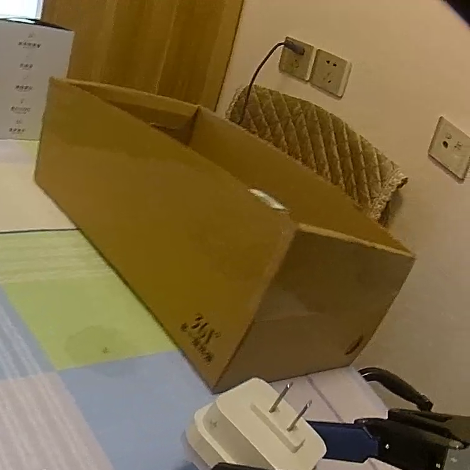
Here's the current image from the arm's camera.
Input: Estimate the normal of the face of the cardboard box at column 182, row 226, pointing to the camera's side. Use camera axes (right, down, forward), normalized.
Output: (-0.68, -0.01, -0.73)
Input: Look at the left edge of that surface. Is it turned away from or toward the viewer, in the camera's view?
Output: away
